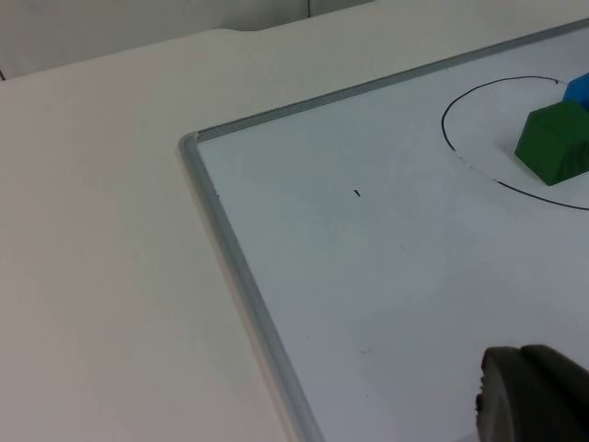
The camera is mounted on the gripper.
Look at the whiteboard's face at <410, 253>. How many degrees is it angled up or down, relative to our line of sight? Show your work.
Normal (right, down, forward): x=-0.05, y=-0.67, z=-0.74
Result: up by 39 deg

